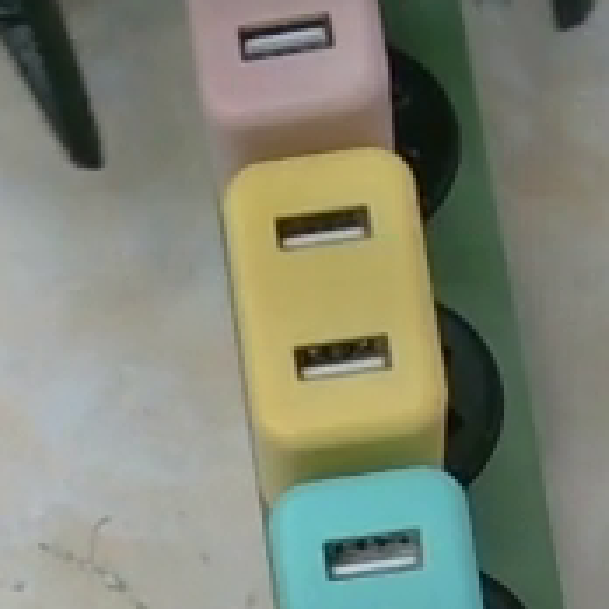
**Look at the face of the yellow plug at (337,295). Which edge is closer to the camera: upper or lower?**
lower

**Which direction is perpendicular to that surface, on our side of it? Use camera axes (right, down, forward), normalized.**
x=-0.05, y=-0.39, z=-0.92

